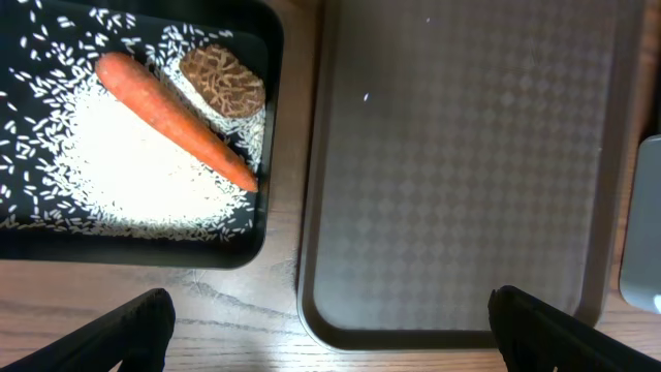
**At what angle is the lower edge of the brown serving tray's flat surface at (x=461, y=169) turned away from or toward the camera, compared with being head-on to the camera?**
Away from the camera by 1°.

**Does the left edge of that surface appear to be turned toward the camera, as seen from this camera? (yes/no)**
Yes.

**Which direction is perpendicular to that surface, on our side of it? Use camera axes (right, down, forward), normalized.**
(0.17, 0.06, -0.98)

